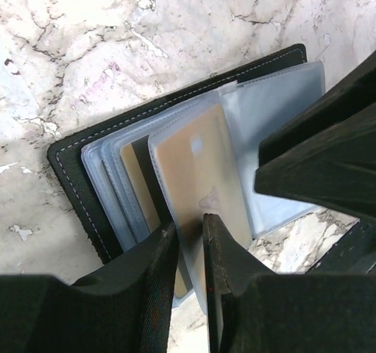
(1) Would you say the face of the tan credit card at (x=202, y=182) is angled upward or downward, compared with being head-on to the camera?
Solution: down
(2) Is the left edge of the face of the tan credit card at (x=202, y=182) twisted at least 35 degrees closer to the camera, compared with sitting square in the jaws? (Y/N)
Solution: Y
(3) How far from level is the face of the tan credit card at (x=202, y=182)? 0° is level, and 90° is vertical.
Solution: 13 degrees
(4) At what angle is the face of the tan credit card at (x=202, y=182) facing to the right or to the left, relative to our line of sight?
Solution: right by 48 degrees
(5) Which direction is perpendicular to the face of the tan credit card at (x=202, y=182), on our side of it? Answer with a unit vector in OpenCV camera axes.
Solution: (0.71, 0.12, -0.70)
